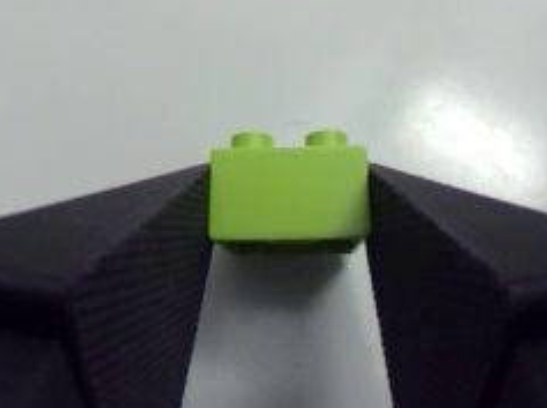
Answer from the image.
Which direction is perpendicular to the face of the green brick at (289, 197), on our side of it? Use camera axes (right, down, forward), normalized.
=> (-0.07, -0.10, -0.99)
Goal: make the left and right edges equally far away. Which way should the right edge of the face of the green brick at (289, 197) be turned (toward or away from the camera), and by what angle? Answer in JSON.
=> {"turn": "away", "degrees": 2}
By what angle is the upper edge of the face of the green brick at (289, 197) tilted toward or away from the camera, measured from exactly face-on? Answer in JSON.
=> {"direction": "away", "degrees": 7}
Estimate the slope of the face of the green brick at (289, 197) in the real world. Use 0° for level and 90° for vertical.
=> 19°
